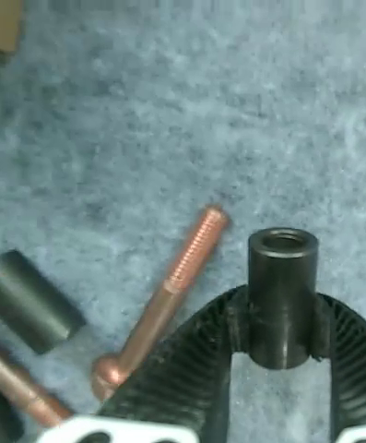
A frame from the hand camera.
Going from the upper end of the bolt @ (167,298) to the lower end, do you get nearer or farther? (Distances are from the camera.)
Farther.
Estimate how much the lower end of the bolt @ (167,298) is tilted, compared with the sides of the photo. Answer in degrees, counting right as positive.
-32
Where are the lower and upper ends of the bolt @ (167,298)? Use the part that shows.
(103,401) and (222,209)
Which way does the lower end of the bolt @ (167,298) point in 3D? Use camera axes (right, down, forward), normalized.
[-0.49, 0.84, 0.24]
